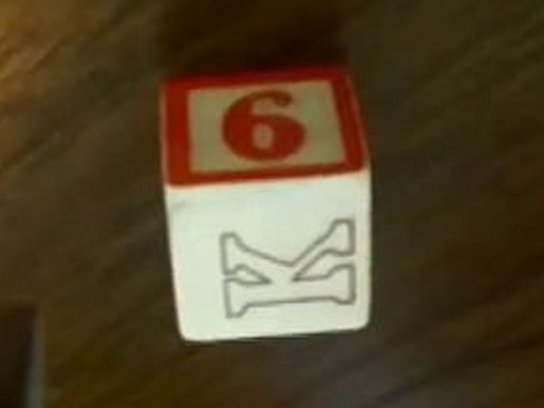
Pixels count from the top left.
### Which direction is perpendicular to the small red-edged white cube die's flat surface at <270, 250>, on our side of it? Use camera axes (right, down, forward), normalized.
(0.10, 0.63, -0.77)

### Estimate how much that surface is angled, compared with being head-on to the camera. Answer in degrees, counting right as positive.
7

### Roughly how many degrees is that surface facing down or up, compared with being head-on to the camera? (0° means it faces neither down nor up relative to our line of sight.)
41 deg down

